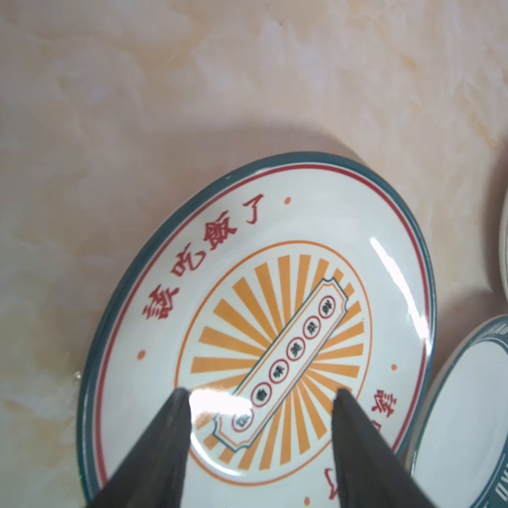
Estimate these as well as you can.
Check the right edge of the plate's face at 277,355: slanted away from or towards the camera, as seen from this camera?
away
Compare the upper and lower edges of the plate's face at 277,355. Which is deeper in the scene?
lower
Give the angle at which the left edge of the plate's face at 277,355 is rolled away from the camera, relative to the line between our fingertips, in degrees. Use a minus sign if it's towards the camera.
-27
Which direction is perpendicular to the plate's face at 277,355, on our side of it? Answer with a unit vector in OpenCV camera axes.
(0.45, 0.17, -0.87)
